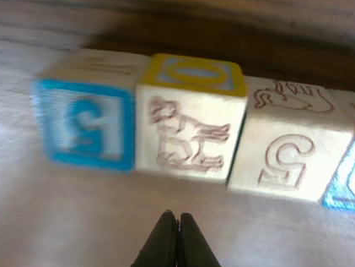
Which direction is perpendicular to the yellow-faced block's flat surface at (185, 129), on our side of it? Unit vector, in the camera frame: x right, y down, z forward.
x=-0.12, y=0.55, z=-0.83

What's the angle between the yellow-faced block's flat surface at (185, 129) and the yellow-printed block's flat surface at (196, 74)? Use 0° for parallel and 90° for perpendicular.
88°

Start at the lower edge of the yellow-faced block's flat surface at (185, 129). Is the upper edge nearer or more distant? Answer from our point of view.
nearer

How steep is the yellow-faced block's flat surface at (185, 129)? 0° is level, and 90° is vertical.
1°

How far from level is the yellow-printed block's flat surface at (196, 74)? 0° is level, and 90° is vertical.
87°

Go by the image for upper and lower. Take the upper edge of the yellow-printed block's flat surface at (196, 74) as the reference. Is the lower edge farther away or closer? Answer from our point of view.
closer

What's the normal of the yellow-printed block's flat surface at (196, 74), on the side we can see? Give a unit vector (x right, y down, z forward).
x=0.08, y=-0.80, z=-0.59

